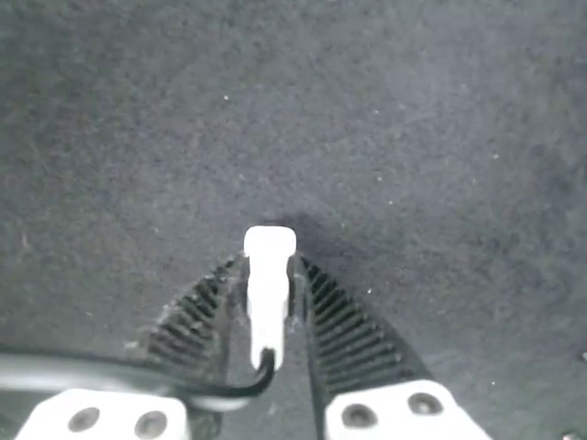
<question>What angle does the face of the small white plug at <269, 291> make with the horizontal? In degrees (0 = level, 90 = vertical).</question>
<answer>31 degrees</answer>
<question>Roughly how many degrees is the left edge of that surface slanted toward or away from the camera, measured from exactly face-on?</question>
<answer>3 degrees away</answer>
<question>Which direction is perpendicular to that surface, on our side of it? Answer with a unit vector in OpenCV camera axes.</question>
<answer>(0.01, -0.02, -1.00)</answer>
